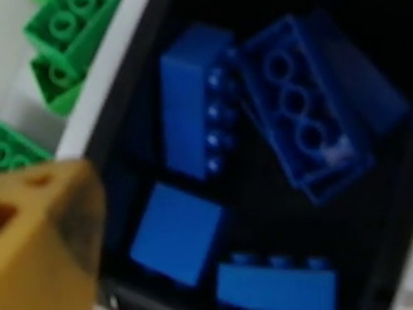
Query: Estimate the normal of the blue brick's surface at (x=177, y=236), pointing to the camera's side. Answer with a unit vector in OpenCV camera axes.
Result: (-0.26, -0.16, -0.95)
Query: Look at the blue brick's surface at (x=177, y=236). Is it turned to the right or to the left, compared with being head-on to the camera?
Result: left
